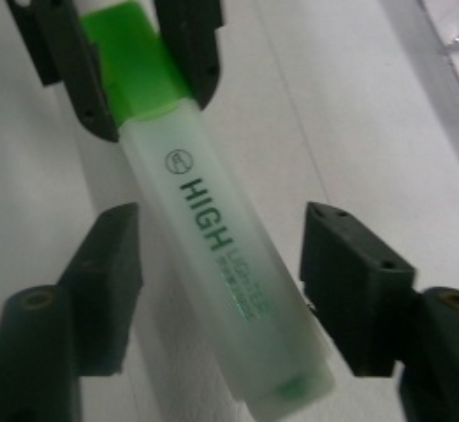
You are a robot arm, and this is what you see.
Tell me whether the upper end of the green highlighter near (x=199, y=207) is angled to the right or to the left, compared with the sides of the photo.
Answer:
To the left.
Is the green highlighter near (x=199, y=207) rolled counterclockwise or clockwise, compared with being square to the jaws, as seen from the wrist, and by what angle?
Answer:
Counterclockwise by 29 degrees.
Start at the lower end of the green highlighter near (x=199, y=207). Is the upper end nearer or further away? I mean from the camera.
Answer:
Further away.
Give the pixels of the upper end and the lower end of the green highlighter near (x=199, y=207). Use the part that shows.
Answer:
(x=102, y=7) and (x=297, y=410)
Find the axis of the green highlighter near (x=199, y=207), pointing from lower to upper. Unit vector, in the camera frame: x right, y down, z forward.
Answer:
x=-0.44, y=-0.87, z=0.22
